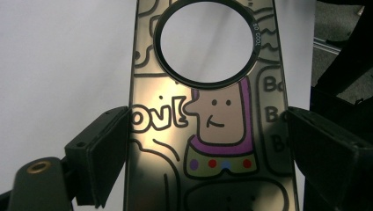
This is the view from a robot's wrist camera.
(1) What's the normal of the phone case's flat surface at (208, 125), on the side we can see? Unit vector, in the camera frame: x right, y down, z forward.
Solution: [-0.02, -0.25, -0.97]
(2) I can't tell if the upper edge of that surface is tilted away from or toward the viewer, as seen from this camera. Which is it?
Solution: away
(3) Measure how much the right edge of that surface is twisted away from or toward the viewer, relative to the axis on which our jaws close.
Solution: 1° toward
